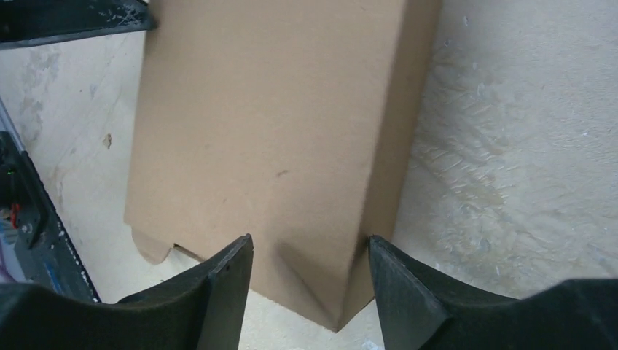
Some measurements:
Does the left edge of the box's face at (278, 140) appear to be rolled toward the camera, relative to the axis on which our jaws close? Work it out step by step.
Normal (right, down, forward): [-0.52, -0.01, -0.85]
Line between the fingertips: [1.00, 0.00, -0.02]
Result: no

